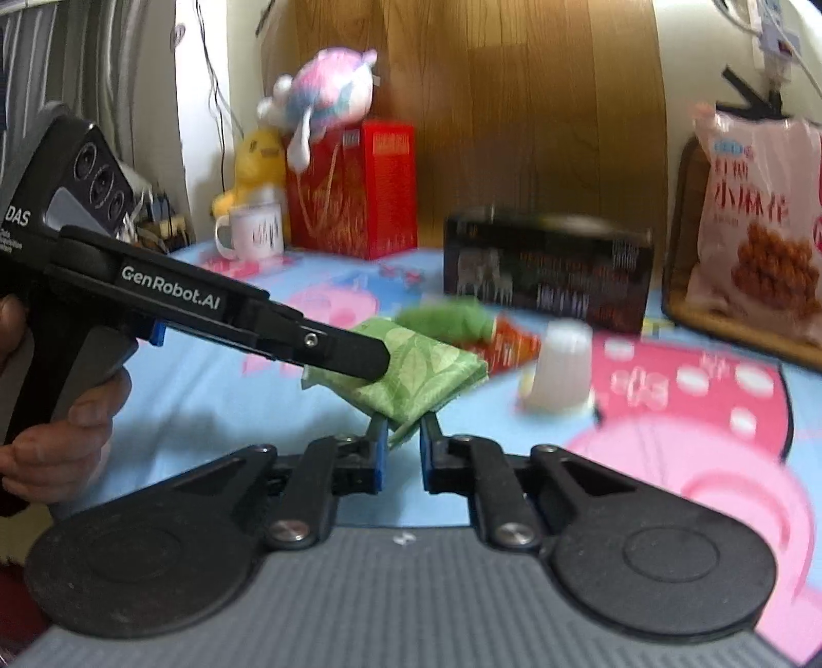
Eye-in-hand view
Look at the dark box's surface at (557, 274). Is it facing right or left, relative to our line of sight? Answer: left
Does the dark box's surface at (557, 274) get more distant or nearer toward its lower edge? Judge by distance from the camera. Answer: more distant
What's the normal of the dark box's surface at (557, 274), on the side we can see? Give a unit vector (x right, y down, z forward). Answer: [-0.56, 0.34, -0.75]
